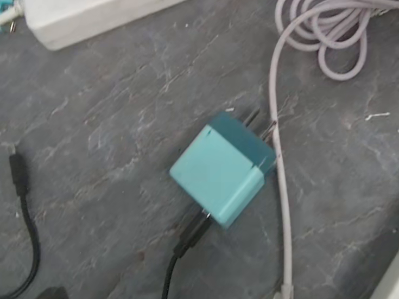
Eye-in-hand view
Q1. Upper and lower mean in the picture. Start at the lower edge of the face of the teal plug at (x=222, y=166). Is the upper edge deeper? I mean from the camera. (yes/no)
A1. yes

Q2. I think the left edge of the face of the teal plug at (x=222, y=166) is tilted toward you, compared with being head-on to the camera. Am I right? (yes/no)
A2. no

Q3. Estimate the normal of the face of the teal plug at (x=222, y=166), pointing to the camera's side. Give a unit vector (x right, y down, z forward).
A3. [-0.20, -0.27, -0.94]

